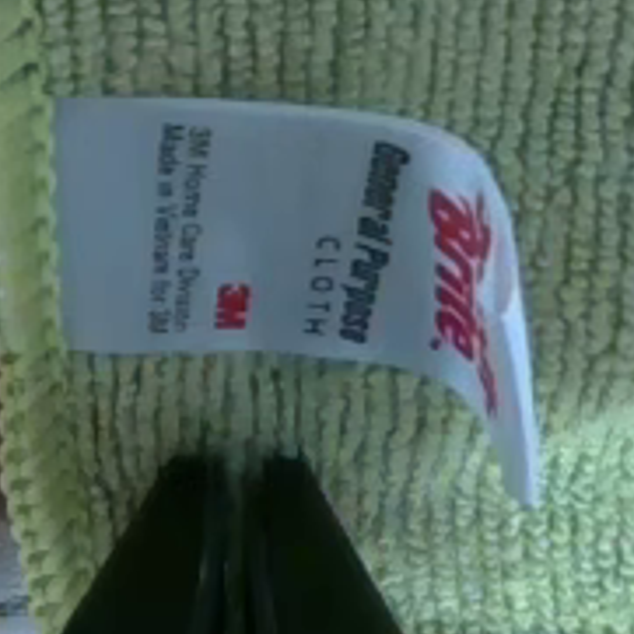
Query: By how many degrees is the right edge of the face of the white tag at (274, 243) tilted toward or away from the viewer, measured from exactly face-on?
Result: away from the viewer by 2°
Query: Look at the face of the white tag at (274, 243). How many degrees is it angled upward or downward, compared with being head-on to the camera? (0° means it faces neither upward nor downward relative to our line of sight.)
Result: downward by 22°
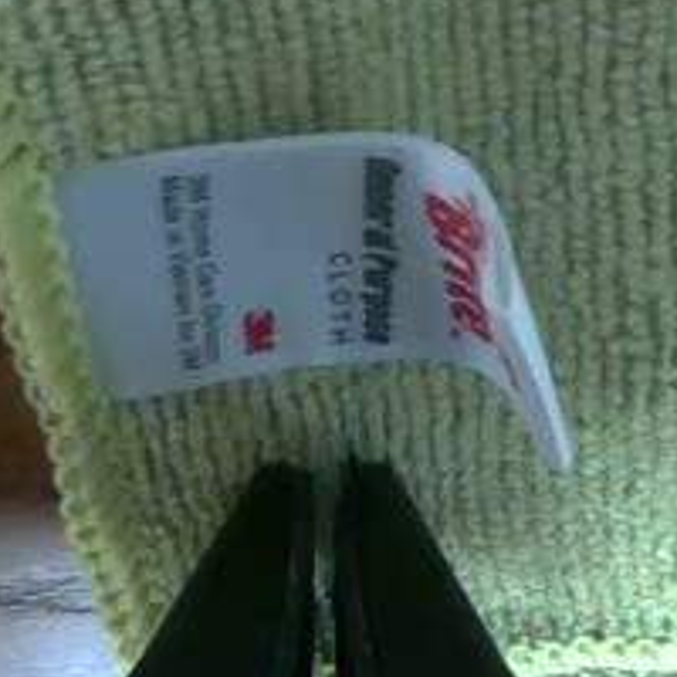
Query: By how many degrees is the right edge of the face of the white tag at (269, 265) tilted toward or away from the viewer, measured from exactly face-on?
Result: away from the viewer by 5°
